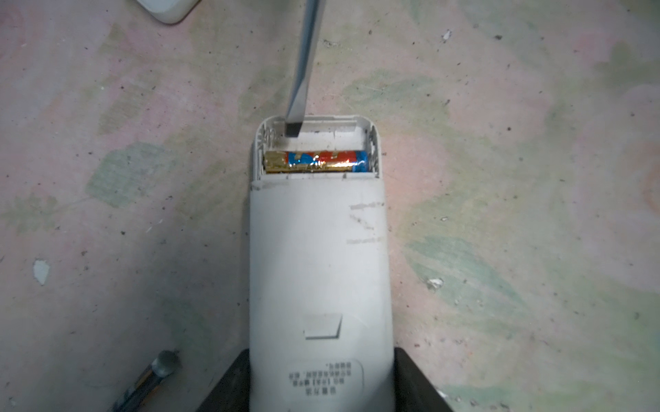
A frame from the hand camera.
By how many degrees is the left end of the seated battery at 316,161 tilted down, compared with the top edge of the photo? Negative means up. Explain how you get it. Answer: Ends: left 263,162; right 368,161
Result: 0
